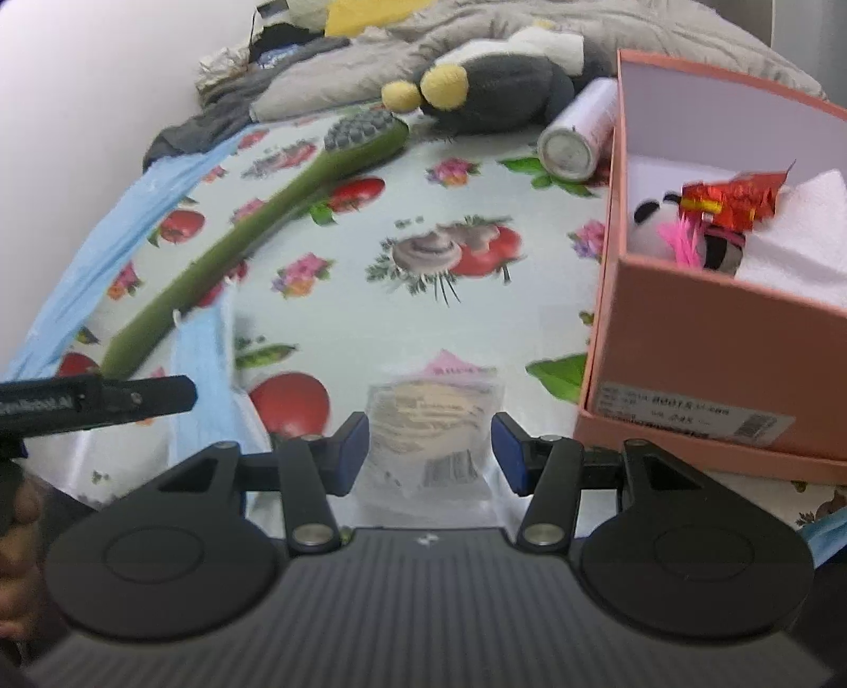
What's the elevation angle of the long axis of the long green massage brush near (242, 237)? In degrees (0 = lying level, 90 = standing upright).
2 degrees
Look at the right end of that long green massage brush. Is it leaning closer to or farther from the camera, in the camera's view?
farther from the camera
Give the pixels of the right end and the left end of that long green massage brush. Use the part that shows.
(400, 117) and (108, 380)
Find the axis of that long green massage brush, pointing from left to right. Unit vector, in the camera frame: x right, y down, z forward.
[0.59, -0.72, 0.36]
